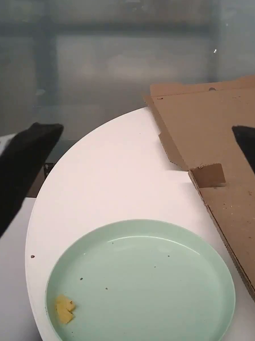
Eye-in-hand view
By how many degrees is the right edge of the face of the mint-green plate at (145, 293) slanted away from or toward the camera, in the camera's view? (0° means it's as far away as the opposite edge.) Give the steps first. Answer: Normal (right, down, forward): (-0.02, -0.82, -0.58)
Result: 0 degrees
